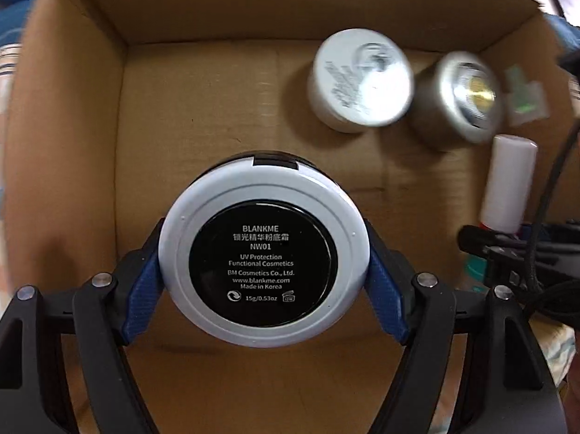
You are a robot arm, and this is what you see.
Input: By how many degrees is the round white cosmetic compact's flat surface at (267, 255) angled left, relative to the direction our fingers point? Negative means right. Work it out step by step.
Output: Normal (right, down, forward): (0.09, 0.25, -0.96)
Fingers: (-0.10, -0.49, 0.86)
Result: 1
